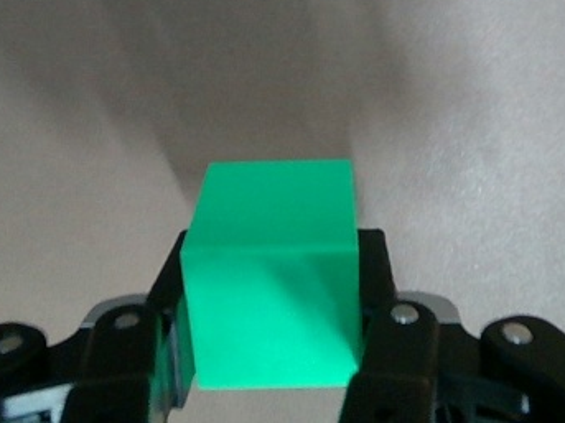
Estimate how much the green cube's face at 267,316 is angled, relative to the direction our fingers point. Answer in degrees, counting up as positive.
-1
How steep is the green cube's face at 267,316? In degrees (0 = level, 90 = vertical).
4 degrees.
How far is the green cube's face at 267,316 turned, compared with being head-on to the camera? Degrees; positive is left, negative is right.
5
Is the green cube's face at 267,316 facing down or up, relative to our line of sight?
Down.
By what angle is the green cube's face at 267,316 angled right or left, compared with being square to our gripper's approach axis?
0 degrees.
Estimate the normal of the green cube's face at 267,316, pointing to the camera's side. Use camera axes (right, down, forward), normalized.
[-0.05, 0.39, -0.92]
